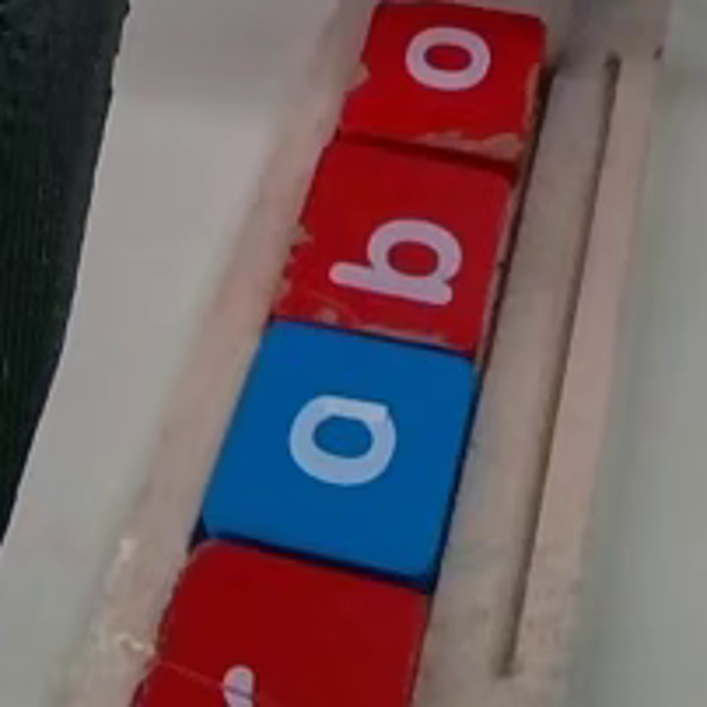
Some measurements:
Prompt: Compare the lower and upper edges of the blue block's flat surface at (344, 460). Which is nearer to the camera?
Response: The lower edge

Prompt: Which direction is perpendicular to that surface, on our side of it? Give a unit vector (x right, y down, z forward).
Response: [-0.03, -0.51, -0.86]

